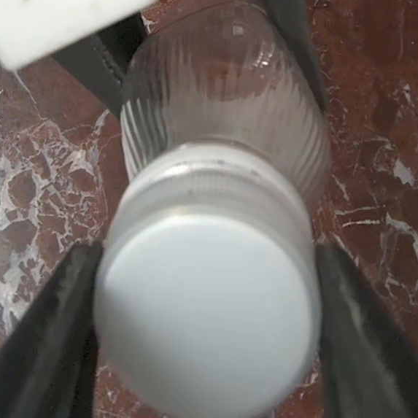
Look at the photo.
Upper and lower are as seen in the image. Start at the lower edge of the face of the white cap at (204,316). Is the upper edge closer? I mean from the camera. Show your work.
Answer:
Normal (right, down, forward): x=-0.02, y=0.52, z=-0.85
Result: Yes
